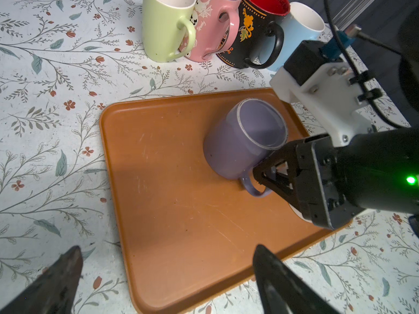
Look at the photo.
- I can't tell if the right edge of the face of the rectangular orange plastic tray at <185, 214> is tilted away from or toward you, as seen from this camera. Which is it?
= Away from me.
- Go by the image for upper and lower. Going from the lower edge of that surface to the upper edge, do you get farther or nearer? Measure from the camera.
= Farther.
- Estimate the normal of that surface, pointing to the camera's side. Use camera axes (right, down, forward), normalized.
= x=0.42, y=-0.40, z=-0.81
